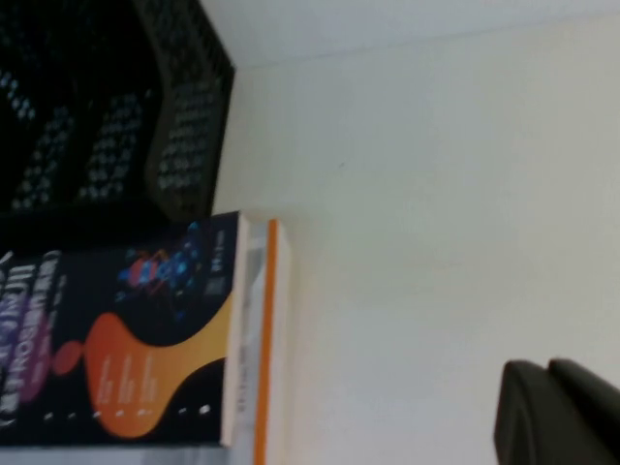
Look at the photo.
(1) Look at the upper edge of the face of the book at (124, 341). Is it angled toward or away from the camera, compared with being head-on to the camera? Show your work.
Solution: Normal (right, down, forward): [-0.27, -0.54, -0.80]
Result: Away.
